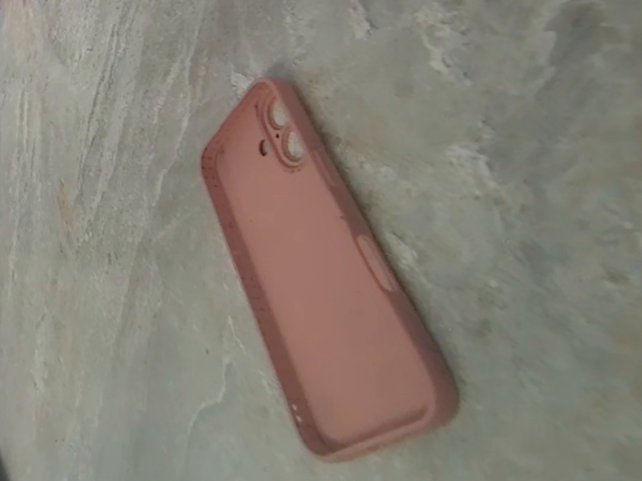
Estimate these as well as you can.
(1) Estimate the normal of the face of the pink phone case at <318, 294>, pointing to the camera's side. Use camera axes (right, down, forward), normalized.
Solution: (-0.74, 0.00, -0.68)
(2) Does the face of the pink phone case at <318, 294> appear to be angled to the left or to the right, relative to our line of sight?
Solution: to the left
